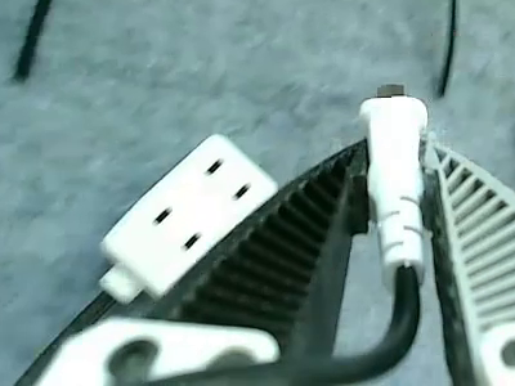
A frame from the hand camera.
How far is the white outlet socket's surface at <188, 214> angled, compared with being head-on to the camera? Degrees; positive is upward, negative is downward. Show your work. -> Normal (right, down, forward): [0.15, -0.06, -0.99]
Result: 2
